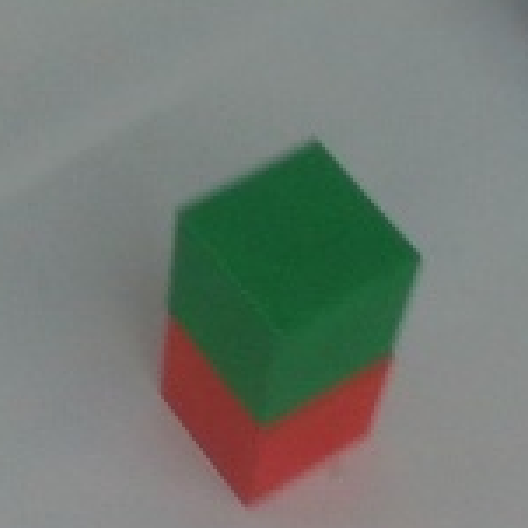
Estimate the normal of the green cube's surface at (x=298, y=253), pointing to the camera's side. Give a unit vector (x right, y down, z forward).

(0.09, -0.51, -0.85)

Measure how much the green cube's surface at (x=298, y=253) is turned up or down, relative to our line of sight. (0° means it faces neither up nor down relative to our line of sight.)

31 degrees up

